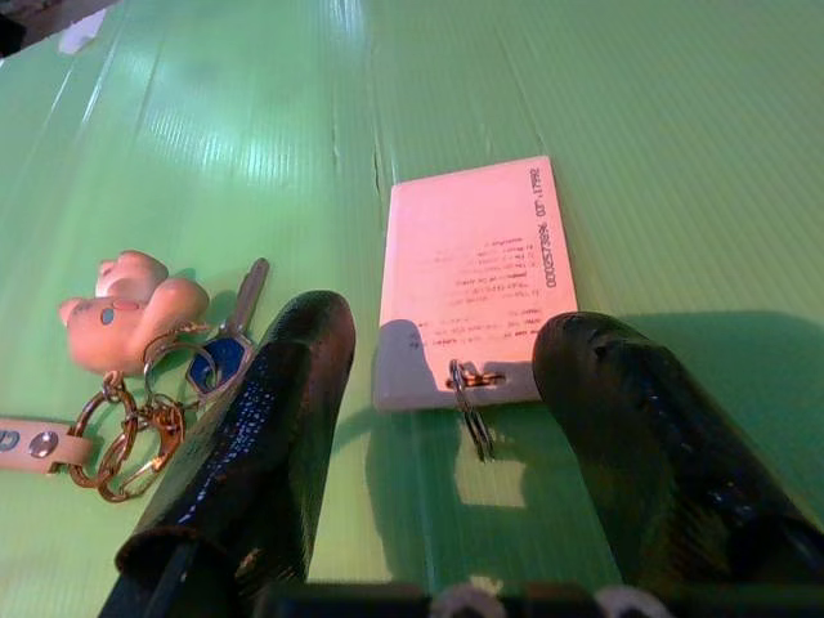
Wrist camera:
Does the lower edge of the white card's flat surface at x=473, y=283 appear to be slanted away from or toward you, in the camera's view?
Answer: Toward me
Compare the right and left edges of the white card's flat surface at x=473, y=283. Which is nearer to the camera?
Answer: The right edge
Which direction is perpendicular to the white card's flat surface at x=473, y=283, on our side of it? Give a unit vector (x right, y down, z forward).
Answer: [-0.28, -0.53, -0.80]
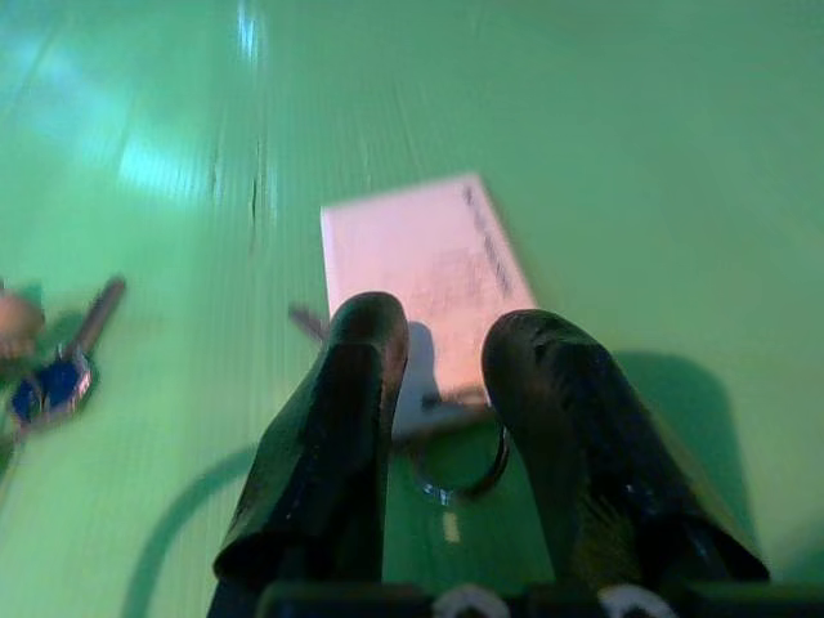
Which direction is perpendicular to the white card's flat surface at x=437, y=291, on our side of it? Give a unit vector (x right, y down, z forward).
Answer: [-0.15, -0.58, -0.80]
